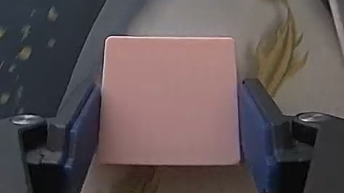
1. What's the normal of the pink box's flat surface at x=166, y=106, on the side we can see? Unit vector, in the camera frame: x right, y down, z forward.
(0.02, -0.29, -0.96)
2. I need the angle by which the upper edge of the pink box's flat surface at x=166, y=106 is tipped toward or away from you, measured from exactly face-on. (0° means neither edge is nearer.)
Away from me by 16 degrees
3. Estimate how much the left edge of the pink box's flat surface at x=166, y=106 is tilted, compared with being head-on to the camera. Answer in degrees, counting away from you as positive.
-1
